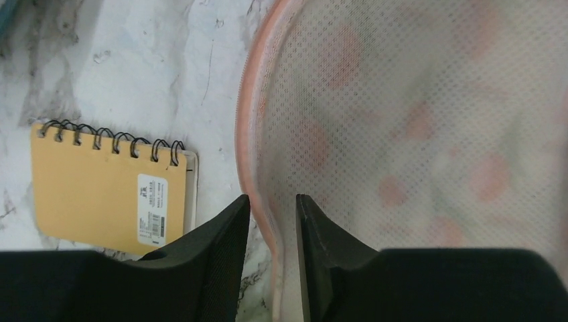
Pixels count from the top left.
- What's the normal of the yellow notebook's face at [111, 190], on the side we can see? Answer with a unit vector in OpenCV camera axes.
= (-0.11, 0.28, -0.95)
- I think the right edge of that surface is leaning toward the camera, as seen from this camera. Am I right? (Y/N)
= Y
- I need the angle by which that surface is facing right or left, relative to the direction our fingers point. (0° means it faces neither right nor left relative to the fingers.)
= 8° left
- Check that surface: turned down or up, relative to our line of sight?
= down
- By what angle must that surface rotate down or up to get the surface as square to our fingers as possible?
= turn it 33° down
